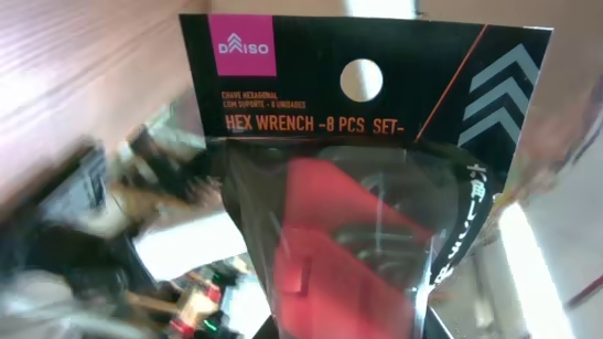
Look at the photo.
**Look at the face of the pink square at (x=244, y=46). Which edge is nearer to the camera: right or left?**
the right edge

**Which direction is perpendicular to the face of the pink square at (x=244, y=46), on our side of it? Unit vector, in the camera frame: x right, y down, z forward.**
x=-0.11, y=0.31, z=-0.94

